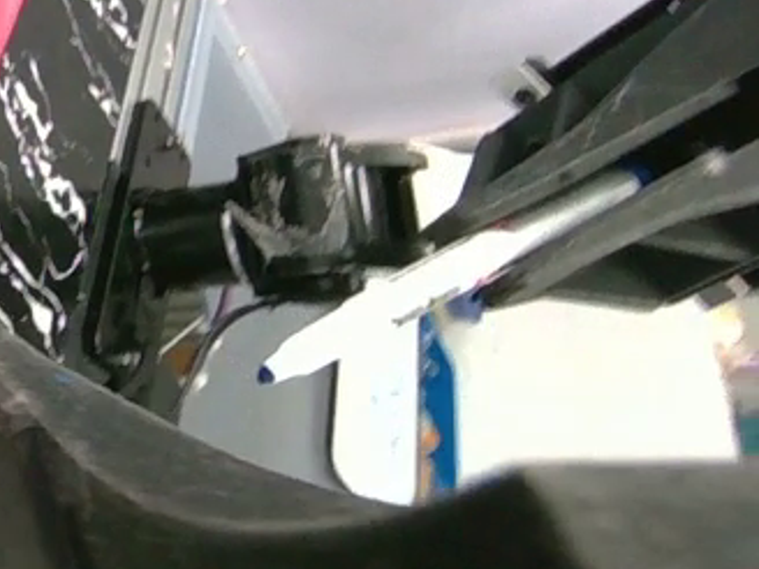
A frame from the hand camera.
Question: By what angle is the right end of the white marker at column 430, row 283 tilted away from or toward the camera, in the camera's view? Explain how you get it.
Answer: Ends: right column 634, row 176; left column 255, row 375
Axis, left to right (right, down, forward): x=0.64, y=-0.39, z=0.66
Result: 45° away

